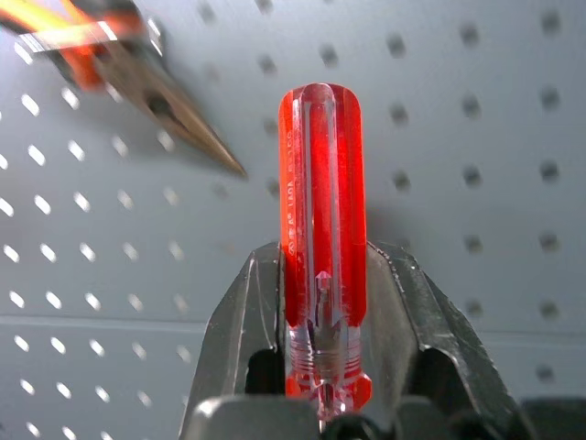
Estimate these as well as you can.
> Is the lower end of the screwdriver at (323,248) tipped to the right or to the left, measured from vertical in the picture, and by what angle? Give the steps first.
Ends: lower (325,424); upper (320,83)
Result: to the right by 1°
